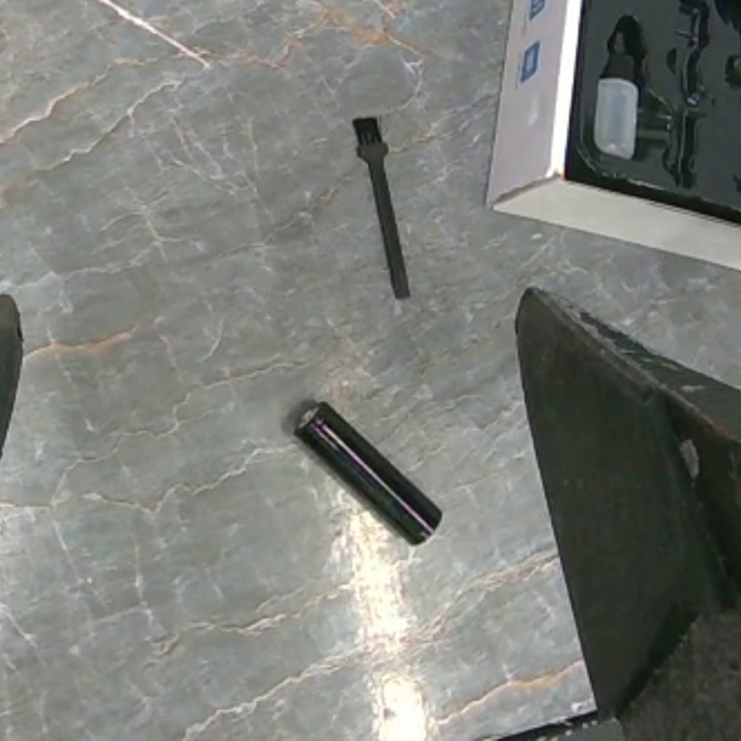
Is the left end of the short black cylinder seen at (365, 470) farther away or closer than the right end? Closer.
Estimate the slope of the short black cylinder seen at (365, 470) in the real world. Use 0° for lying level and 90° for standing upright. 1°.
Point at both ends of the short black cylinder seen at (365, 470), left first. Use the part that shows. (301, 410) and (432, 534)
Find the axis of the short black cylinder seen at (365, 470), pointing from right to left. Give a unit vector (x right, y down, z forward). x=-0.71, y=-0.67, z=-0.21
